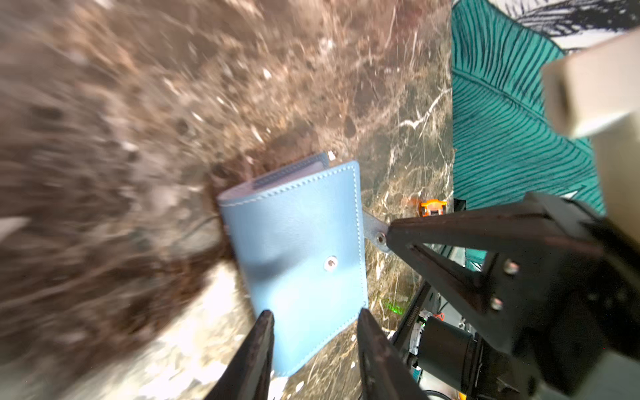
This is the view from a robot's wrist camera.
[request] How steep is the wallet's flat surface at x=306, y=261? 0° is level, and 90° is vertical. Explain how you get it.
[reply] Normal (right, down, forward): [0.54, 0.23, -0.81]
Up: [0.73, 0.11, -0.68]
Result: 15 deg.
